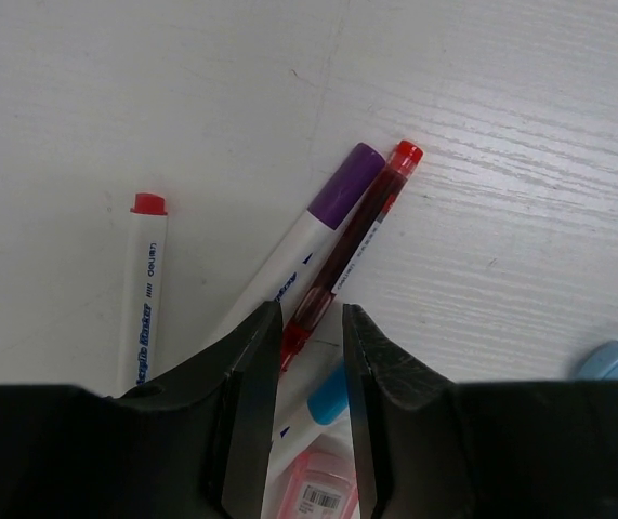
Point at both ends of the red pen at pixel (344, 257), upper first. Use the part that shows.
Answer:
(414, 144) and (274, 367)
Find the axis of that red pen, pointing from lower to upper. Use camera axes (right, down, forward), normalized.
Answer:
(0.52, -0.84, -0.16)
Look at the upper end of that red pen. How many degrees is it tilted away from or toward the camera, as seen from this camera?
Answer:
toward the camera by 7°
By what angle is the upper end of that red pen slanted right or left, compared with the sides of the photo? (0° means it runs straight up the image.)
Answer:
right by 32°
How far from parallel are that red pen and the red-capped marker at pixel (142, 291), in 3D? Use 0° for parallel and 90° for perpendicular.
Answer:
23°
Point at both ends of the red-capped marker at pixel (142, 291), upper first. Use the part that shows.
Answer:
(152, 193) and (133, 393)
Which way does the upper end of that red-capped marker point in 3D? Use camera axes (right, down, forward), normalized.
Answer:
(0.14, -0.98, -0.11)
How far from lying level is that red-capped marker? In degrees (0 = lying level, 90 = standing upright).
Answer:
1°
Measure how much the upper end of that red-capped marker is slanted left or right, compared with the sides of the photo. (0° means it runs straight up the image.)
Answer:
right by 5°
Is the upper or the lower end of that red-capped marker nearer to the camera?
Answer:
the upper end
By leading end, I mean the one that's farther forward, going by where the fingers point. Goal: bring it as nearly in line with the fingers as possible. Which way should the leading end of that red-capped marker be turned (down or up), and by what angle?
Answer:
turn it down by 46°
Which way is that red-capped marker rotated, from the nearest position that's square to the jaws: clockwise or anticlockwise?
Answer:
clockwise
